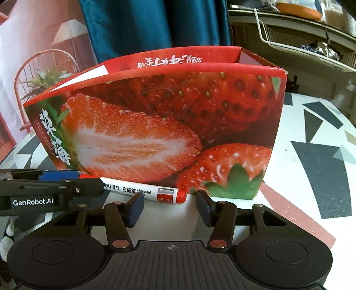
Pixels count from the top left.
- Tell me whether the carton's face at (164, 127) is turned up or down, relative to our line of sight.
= Down.
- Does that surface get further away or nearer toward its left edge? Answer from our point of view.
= Further away.
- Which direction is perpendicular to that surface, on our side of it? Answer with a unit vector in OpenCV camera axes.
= (-0.23, 0.59, -0.77)
